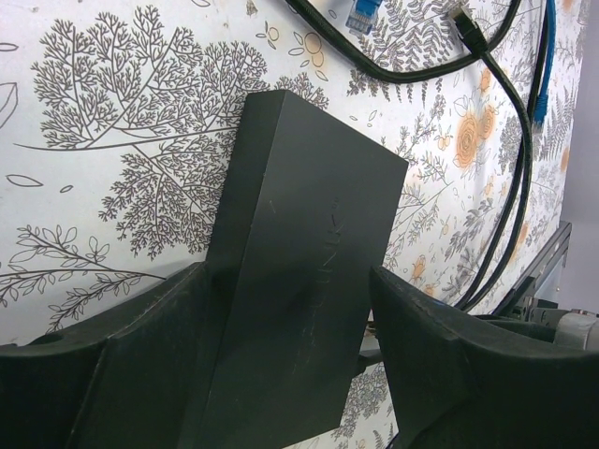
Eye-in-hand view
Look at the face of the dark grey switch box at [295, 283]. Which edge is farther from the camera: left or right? right
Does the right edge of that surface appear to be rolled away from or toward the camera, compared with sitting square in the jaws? away
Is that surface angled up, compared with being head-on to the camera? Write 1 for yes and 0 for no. 0
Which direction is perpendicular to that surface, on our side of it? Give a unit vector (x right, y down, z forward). (0.66, 0.18, -0.73)
